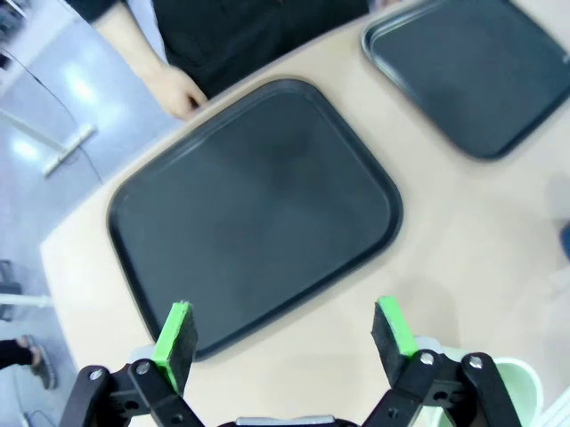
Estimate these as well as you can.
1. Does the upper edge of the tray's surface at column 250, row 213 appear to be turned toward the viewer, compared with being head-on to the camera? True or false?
False.
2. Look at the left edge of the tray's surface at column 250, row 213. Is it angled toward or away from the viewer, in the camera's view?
Away from the viewer.
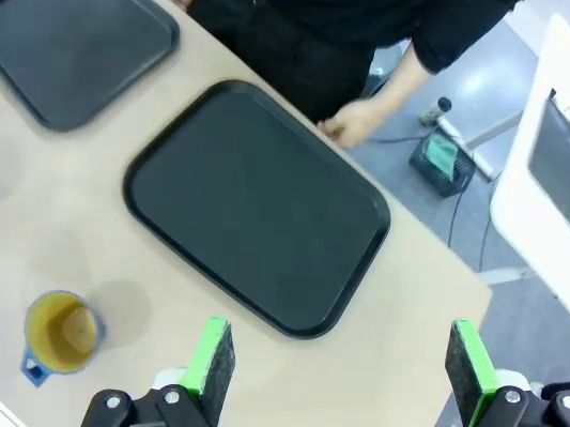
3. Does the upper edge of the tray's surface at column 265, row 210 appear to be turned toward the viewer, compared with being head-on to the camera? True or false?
False.
